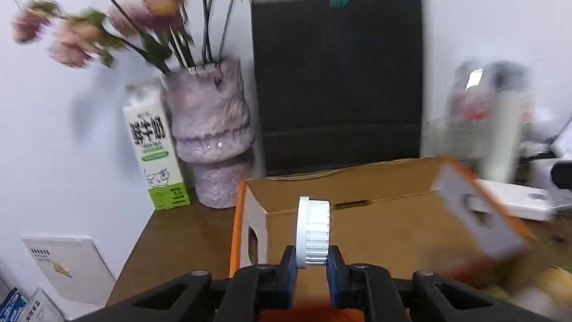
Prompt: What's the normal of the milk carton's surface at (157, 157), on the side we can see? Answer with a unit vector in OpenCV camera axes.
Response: (0.16, 0.40, -0.90)

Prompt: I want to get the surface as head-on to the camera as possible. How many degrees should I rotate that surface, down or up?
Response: Turn it up by 24 deg.

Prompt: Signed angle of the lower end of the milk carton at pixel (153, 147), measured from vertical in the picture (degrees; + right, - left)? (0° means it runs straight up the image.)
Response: 16

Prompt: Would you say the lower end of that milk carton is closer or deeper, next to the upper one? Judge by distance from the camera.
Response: Deeper.

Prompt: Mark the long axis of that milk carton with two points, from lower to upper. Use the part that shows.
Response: (173, 209) and (137, 83)

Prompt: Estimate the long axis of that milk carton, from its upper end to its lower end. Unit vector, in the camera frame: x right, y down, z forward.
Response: (0.12, 0.90, 0.41)

